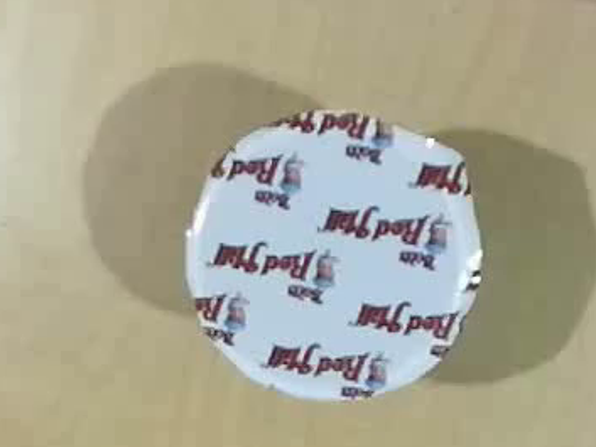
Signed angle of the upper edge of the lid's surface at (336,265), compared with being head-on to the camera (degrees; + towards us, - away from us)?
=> 5
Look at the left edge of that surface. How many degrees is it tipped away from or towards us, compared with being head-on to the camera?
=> 3 deg away
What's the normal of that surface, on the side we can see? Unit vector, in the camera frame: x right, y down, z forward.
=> x=-0.08, y=0.06, z=-1.00
